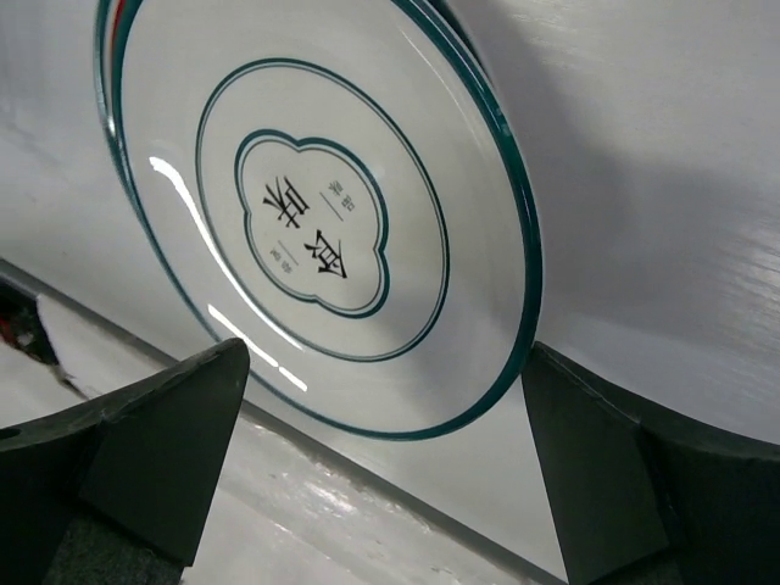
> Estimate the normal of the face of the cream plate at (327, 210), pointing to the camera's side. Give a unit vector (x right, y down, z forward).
(-0.46, 0.53, -0.71)
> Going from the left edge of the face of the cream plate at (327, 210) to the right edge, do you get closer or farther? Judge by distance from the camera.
closer
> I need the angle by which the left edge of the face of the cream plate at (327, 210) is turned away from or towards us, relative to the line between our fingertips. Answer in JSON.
{"direction": "away", "degrees": 26}
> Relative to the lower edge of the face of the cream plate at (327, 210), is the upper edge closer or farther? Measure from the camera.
closer
